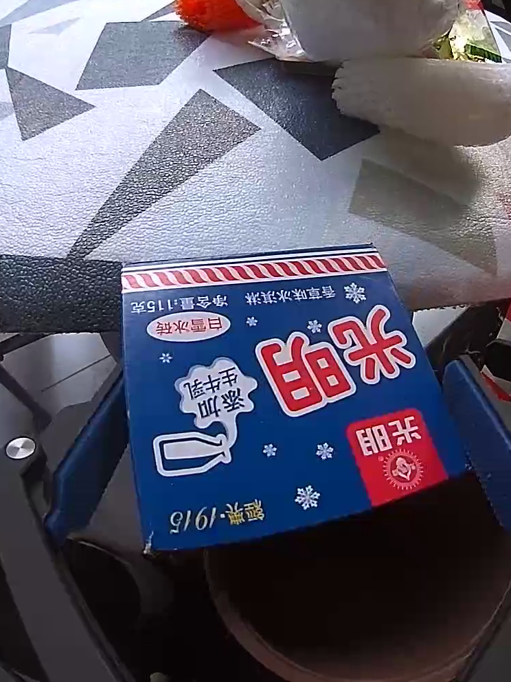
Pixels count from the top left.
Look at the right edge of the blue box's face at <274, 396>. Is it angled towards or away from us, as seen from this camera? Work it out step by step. Normal (right, down, forward): [0.16, -0.51, -0.85]
Result: away
